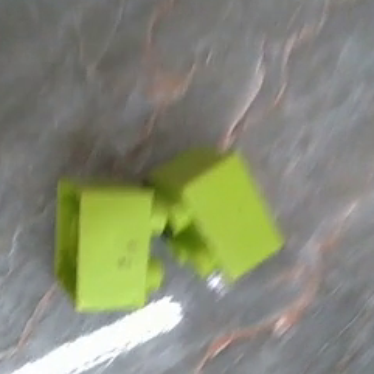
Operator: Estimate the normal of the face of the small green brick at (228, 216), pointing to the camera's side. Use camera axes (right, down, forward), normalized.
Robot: x=0.39, y=0.11, z=-0.91
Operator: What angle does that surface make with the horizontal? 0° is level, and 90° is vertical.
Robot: 1 deg
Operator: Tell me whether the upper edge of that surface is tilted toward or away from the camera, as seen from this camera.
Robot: toward
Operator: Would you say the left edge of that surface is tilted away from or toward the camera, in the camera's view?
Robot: toward
